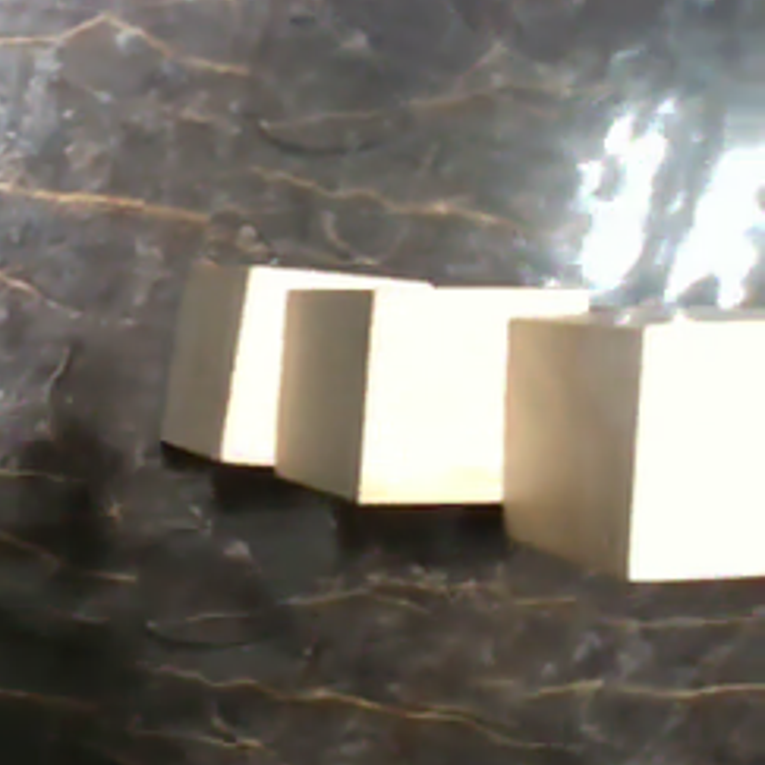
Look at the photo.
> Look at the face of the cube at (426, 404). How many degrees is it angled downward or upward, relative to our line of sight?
Down by 5°.
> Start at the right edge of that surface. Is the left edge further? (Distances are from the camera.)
No.
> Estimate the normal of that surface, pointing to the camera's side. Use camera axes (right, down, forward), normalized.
[0.39, 0.07, -0.92]
